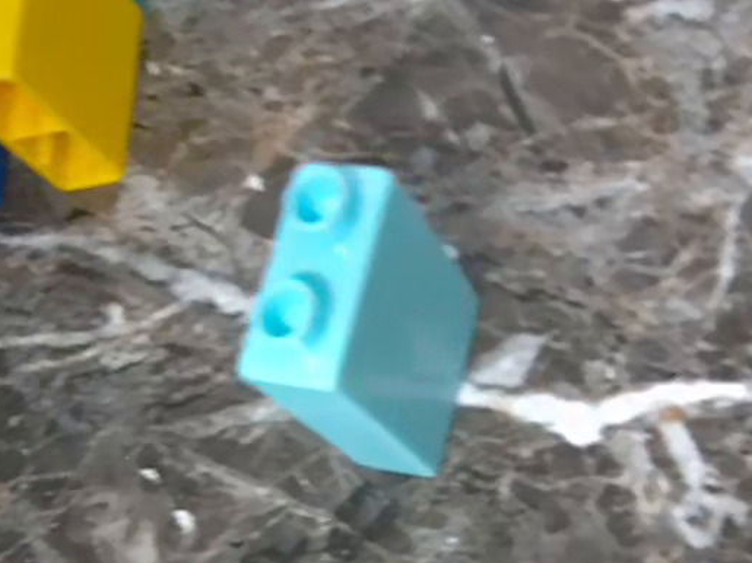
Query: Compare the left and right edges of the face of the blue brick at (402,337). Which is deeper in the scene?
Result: right
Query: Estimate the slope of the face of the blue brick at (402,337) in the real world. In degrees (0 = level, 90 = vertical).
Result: 90 degrees
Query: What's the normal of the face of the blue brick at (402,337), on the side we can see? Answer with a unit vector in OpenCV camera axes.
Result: x=0.87, y=0.08, z=-0.49
